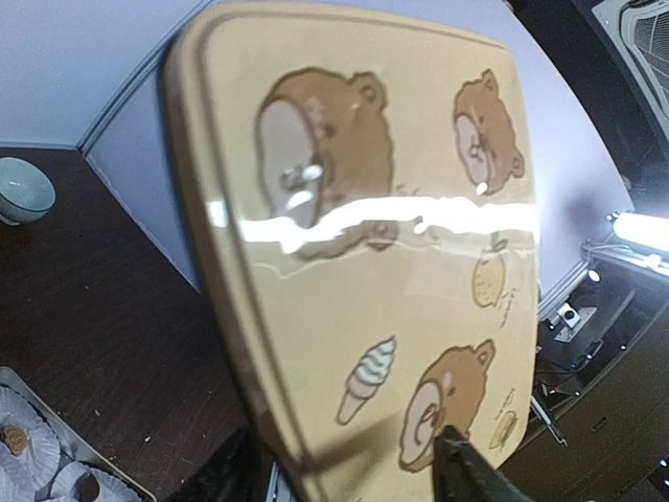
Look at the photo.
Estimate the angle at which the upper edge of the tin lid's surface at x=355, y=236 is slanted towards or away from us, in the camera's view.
5° towards
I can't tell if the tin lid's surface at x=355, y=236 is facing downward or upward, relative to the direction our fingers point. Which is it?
Up
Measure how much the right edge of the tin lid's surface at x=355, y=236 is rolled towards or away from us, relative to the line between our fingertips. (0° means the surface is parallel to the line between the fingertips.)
37° away
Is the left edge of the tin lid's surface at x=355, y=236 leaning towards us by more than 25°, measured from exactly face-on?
Yes
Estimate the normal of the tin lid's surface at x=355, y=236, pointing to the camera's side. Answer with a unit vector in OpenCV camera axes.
x=0.57, y=0.10, z=-0.81
